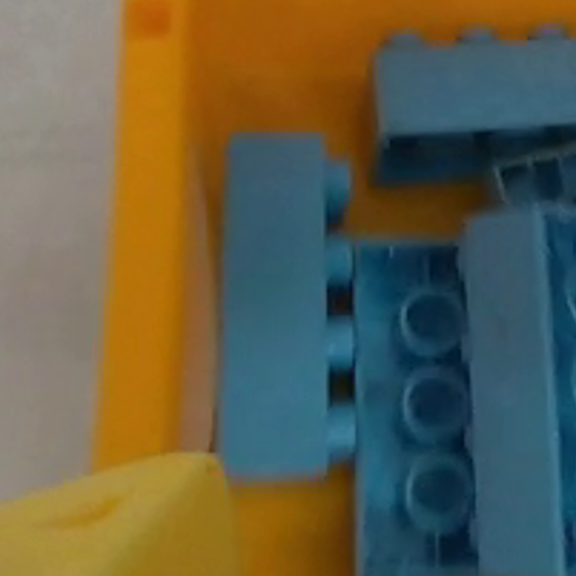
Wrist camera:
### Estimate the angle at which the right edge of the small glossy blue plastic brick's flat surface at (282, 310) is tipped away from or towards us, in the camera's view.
0 degrees

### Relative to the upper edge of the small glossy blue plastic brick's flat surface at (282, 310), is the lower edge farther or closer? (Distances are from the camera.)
Closer

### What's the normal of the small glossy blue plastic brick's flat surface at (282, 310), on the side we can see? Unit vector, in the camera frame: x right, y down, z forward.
[0.00, -0.22, -0.98]

